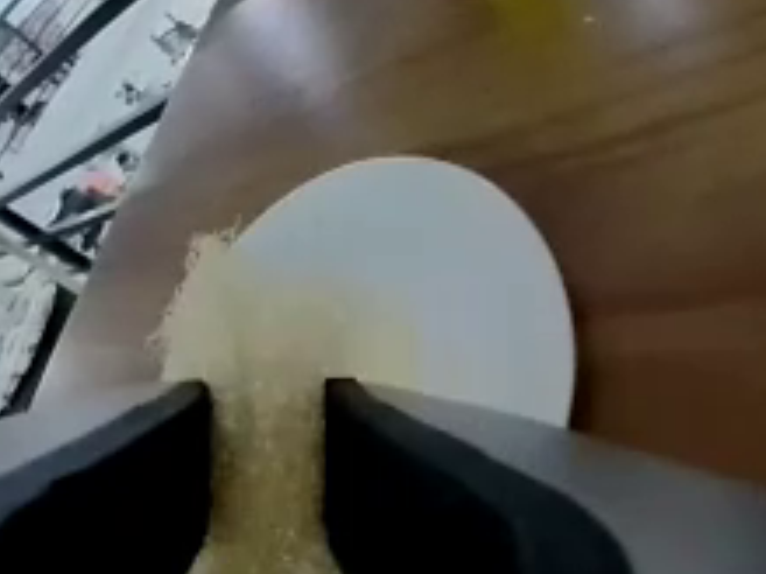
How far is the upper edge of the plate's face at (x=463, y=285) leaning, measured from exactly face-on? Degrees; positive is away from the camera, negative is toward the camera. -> 20
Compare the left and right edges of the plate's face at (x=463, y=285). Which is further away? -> The left edge.
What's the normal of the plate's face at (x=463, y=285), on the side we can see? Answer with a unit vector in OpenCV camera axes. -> [-0.57, -0.31, -0.76]
